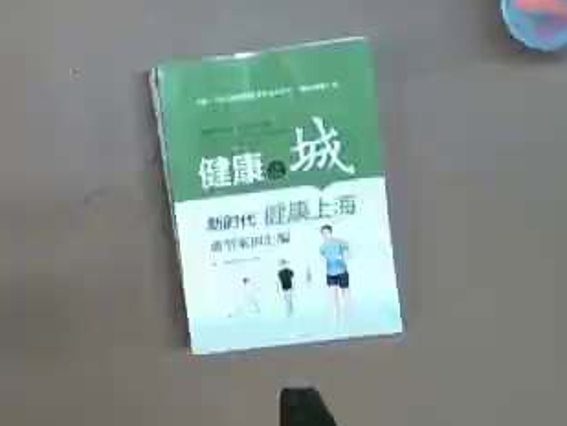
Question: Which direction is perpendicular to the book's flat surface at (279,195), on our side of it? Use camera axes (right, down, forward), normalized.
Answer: x=0.21, y=0.15, z=-0.97

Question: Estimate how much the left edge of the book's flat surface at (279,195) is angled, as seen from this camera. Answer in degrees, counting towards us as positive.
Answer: 12

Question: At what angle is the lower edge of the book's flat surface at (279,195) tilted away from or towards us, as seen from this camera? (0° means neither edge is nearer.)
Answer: Away by 7 deg

